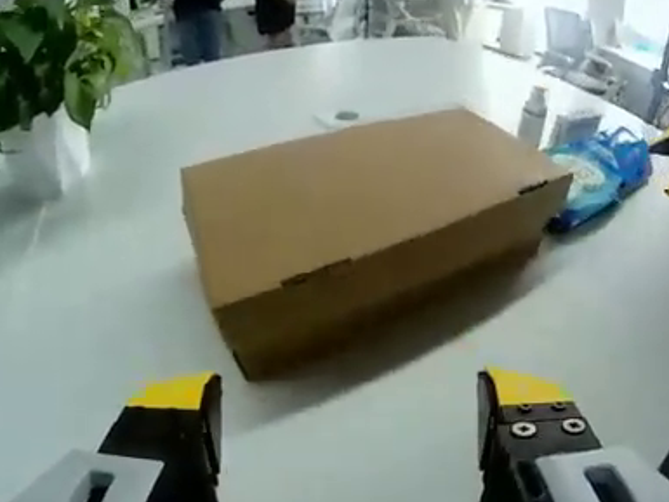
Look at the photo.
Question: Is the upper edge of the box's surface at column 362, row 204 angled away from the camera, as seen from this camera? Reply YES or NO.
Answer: YES

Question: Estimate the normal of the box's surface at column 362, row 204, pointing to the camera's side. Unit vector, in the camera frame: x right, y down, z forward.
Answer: (-0.03, -0.71, -0.70)

